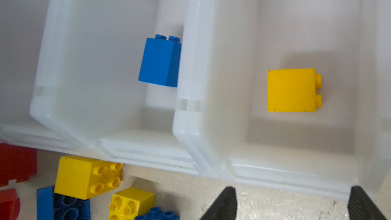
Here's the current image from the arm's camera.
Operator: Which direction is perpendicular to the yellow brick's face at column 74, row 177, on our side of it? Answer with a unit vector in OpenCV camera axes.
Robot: [-0.56, 0.01, -0.83]
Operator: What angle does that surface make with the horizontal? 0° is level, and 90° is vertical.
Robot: 0°
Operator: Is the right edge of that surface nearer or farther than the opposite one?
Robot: nearer
